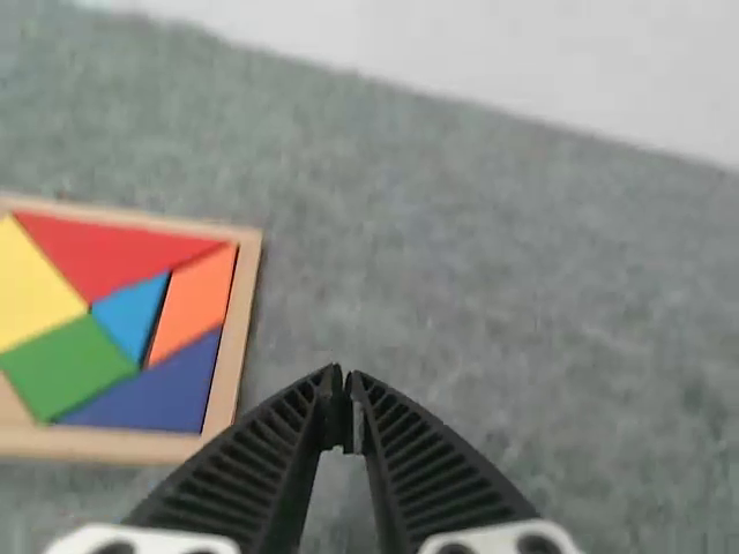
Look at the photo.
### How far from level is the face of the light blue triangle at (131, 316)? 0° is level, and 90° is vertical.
1 deg

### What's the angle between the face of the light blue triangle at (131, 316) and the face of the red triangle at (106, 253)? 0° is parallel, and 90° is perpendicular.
1 deg

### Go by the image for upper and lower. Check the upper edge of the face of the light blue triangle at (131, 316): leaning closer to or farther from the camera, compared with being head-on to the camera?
Farther

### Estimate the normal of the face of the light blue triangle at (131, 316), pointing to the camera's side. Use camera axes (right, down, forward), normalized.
x=0.22, y=-0.64, z=-0.74

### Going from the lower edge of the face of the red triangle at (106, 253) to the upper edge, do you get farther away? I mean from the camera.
Yes

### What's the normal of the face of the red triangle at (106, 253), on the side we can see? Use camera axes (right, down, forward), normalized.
x=0.21, y=-0.64, z=-0.74

